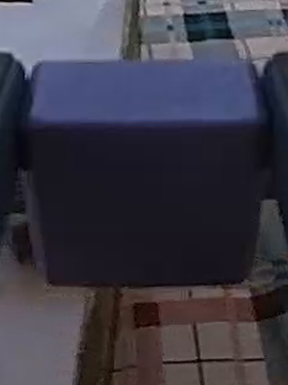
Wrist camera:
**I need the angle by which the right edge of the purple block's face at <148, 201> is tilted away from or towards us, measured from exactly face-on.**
3° towards us

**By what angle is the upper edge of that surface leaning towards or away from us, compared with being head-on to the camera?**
47° towards us

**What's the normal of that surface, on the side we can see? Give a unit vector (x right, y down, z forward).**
(-0.04, 0.73, -0.68)

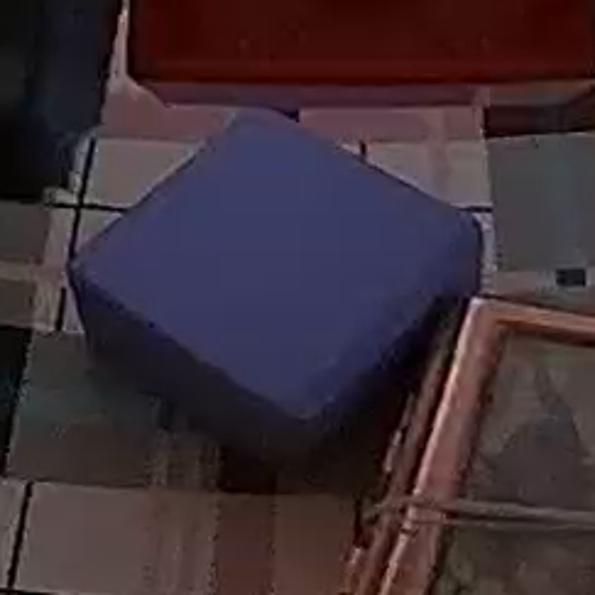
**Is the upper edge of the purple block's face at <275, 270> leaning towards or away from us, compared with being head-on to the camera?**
away from us

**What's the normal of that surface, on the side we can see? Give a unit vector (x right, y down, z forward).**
(-0.04, -0.52, -0.85)

